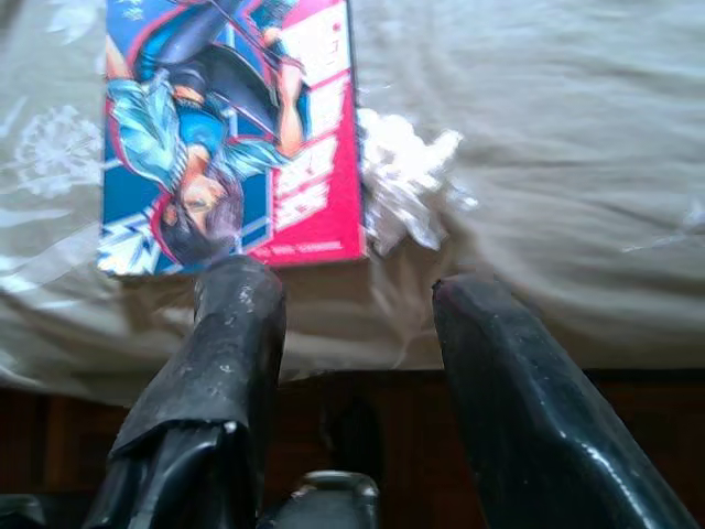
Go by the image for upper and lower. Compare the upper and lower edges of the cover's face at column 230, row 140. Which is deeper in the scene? the upper edge
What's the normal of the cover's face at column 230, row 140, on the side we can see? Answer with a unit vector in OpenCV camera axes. (-0.03, -0.11, -0.99)
